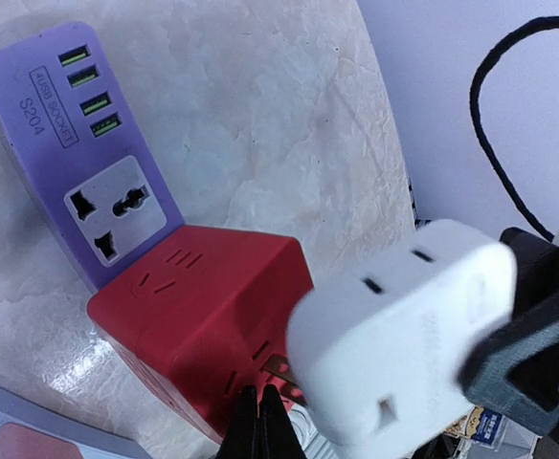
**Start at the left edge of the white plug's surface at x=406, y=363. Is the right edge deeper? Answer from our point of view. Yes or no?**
yes

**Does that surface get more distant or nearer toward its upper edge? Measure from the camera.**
nearer

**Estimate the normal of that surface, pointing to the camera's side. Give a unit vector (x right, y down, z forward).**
(0.26, 0.31, -0.91)

